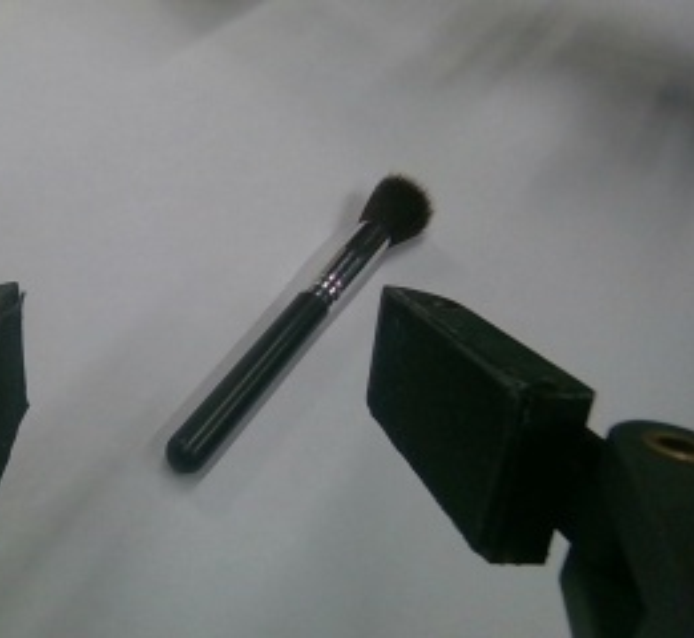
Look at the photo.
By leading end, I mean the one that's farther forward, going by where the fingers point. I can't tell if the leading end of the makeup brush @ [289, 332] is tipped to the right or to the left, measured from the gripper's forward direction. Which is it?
right
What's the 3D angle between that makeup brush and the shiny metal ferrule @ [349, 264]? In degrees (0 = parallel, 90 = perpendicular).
2 deg
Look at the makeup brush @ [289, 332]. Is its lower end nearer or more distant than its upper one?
nearer
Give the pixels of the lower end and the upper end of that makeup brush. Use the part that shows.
[171, 466] and [417, 186]
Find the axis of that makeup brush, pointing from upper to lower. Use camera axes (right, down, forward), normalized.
[-0.44, 0.58, -0.68]
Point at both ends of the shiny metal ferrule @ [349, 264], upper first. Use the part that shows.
[381, 227] and [318, 300]
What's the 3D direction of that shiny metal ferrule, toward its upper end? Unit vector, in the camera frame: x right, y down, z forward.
[0.46, -0.60, 0.65]
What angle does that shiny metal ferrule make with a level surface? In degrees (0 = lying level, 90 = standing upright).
3 deg
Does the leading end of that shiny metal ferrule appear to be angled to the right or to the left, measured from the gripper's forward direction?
right
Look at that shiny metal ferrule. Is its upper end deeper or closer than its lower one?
deeper
